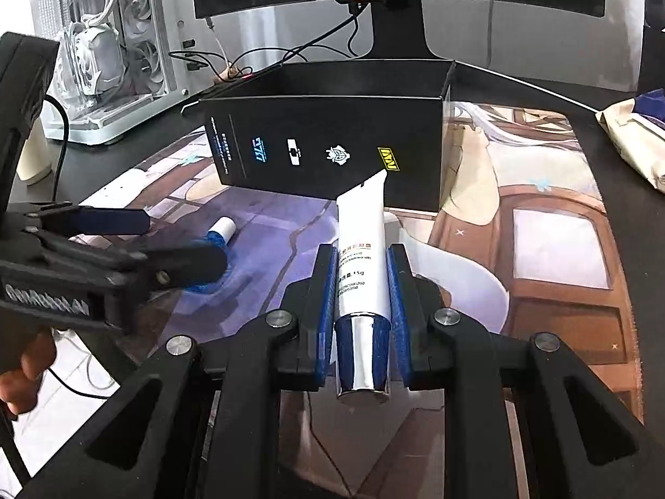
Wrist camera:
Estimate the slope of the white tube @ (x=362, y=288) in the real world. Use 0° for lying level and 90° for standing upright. 3°
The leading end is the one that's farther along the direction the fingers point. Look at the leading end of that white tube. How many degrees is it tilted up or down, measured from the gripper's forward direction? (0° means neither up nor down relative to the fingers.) 17° up
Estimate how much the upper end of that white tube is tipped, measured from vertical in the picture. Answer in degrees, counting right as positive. 0
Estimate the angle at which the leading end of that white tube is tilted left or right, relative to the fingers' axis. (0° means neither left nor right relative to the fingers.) 0°
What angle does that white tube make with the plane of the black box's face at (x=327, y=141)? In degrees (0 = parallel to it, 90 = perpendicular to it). 71°
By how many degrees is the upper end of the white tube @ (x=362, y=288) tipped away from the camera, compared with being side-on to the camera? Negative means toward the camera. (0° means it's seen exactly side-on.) 44
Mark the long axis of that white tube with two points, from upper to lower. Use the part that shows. (x=361, y=170) and (x=362, y=405)
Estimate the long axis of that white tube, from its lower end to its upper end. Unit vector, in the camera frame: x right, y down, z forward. [0.07, -0.71, 0.70]
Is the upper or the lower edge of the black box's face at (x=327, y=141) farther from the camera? Lower
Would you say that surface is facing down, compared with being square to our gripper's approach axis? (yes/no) Yes
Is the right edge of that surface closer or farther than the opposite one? Closer
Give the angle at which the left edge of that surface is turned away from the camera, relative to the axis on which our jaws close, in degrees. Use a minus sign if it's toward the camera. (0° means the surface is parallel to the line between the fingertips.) 19
